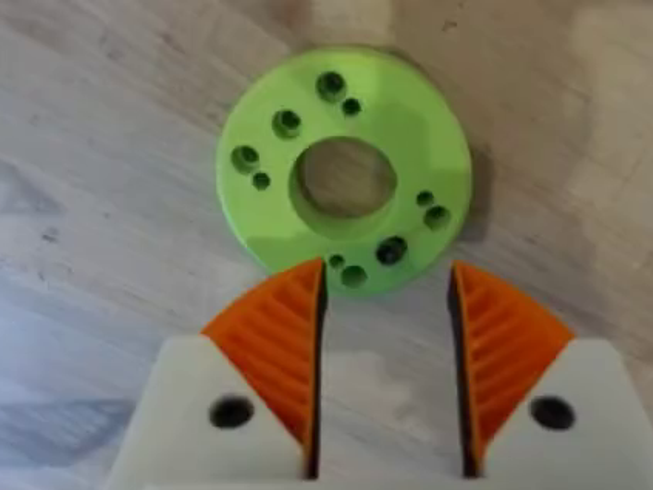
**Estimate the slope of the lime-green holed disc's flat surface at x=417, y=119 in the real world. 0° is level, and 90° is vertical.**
2 deg.

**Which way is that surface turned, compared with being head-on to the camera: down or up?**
Down.

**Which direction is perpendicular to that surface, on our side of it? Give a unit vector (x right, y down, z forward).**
x=-0.07, y=0.45, z=-0.89

